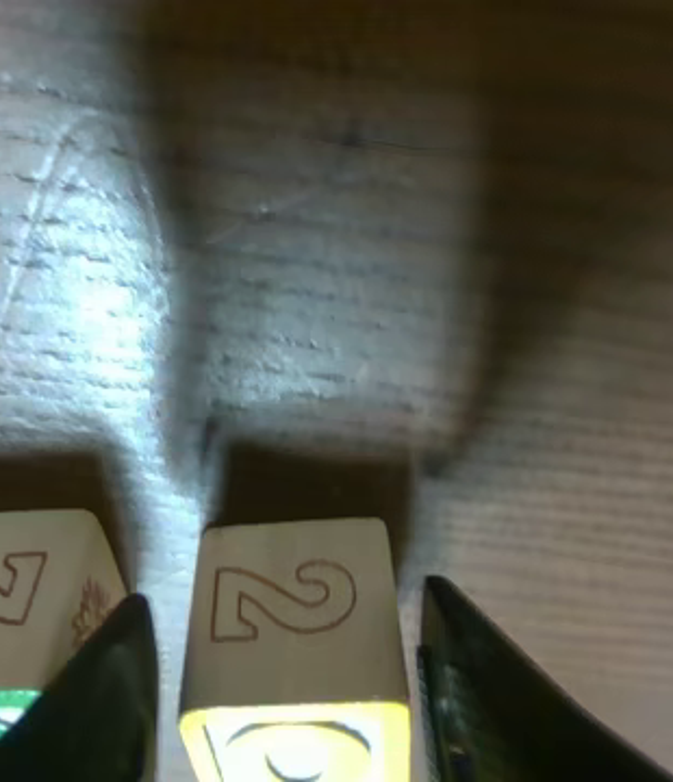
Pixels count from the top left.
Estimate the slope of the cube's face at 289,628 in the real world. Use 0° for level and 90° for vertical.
88 deg.
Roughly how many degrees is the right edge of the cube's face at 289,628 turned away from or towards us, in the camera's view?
4 deg towards.
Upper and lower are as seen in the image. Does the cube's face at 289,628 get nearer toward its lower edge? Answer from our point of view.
Yes.
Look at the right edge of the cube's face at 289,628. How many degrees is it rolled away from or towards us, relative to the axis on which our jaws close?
5 deg towards.
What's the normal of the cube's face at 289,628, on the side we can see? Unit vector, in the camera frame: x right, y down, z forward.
[-0.02, -0.77, -0.64]
